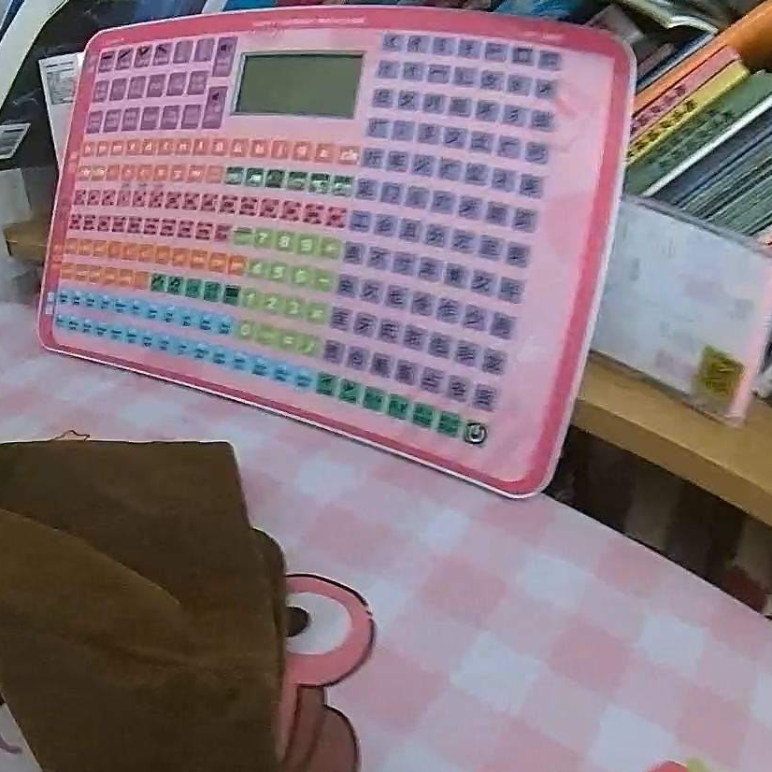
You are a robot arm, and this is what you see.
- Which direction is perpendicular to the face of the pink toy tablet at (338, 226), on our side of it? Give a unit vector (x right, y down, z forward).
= [-0.38, -0.02, -0.92]
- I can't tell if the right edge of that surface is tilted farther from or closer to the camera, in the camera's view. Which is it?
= closer to the camera
